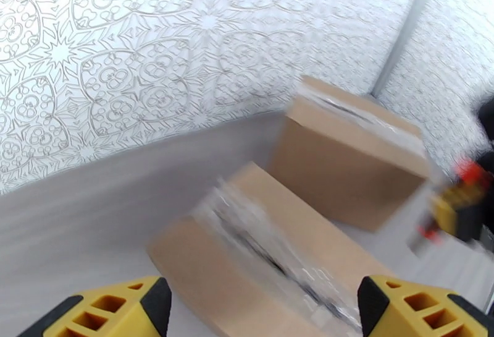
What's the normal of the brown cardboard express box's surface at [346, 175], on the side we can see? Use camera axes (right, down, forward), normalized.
[-0.32, 0.69, -0.65]

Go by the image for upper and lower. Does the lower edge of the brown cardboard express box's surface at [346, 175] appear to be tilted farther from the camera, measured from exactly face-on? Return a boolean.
true

